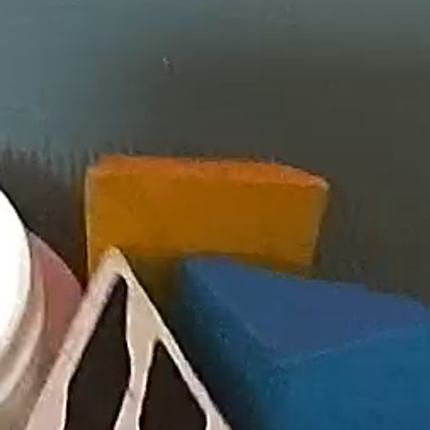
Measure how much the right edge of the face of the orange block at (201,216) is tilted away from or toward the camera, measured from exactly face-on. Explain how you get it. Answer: Normal (right, down, forward): (0.00, 0.52, -0.85)
Result: Toward the camera by 1 deg.
